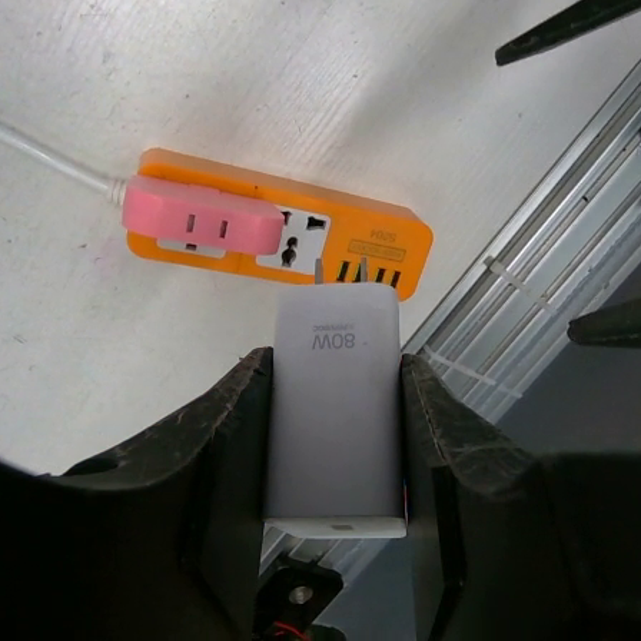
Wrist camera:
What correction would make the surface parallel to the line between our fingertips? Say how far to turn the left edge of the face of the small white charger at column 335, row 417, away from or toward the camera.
Turn it toward the camera by 5°
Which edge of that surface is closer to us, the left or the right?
The right edge
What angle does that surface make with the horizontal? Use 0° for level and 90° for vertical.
57°
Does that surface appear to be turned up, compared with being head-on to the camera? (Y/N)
Y
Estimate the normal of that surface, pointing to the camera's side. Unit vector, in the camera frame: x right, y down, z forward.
(-0.17, -0.40, -0.90)
